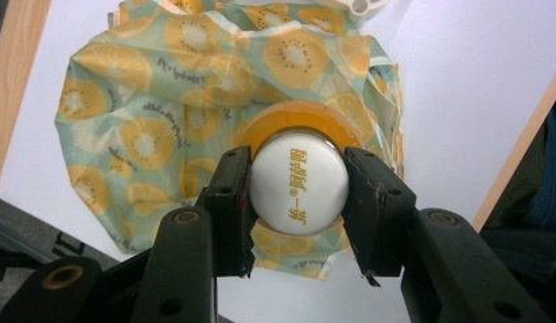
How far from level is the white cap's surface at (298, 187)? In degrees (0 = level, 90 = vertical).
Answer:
4°
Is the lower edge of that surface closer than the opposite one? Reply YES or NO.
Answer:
NO
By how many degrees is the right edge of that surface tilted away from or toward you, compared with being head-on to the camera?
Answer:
1° toward
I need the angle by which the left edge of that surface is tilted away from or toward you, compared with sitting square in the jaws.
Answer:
6° away
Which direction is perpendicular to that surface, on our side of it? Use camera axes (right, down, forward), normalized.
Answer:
[-0.09, 0.14, -0.99]
